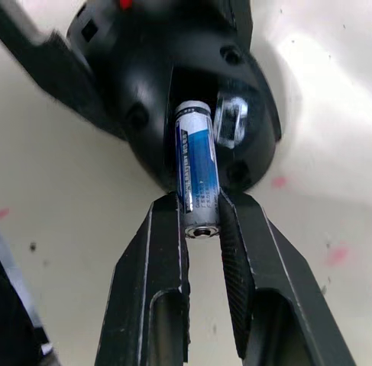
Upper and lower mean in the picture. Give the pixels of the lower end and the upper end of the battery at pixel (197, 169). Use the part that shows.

(202, 237) and (192, 100)

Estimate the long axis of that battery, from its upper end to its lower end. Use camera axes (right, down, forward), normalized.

(0.05, 0.90, -0.44)

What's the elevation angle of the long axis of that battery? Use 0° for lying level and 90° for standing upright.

19°

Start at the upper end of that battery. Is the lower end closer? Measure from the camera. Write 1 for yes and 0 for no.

1

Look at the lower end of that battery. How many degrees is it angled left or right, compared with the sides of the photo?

right by 4°

